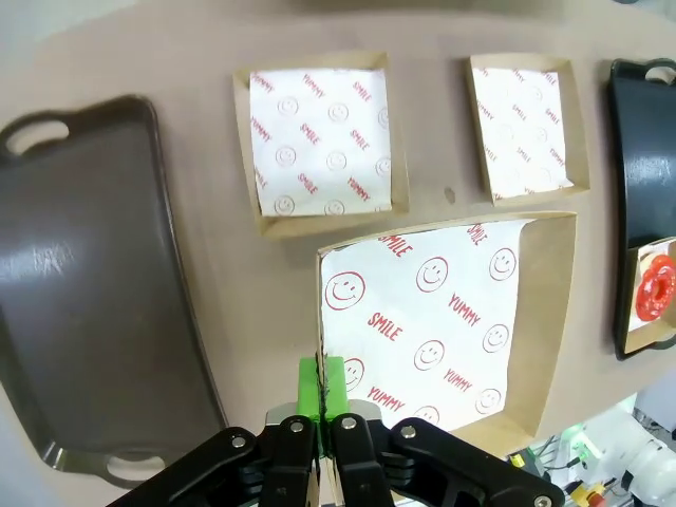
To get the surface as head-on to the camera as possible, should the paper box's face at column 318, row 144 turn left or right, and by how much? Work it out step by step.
Normal (right, down, forward): x=0.12, y=0.22, z=-0.97
Result: Turn it left by 4°
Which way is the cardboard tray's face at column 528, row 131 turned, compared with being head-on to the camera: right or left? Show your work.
Normal (right, down, forward): x=0.11, y=0.21, z=-0.97
Result: Right
